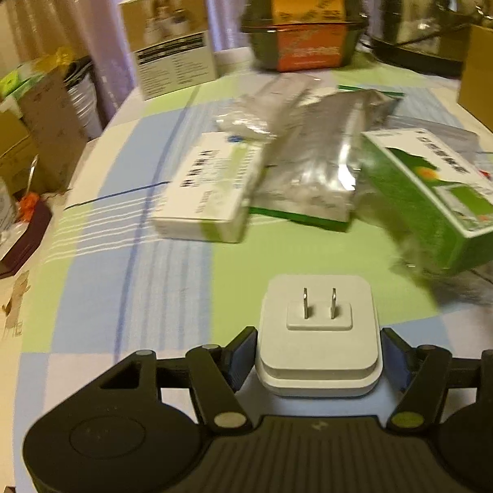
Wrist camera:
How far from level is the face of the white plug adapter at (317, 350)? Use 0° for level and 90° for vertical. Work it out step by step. Normal (right, down, forward): x=-0.15, y=-0.70, z=-0.69
Up: x=-0.19, y=-0.60, z=-0.78
Result: 8°
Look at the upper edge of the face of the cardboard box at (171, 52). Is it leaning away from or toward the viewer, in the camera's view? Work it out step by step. Normal (right, down, forward): x=0.20, y=0.76, z=-0.62
Result: toward
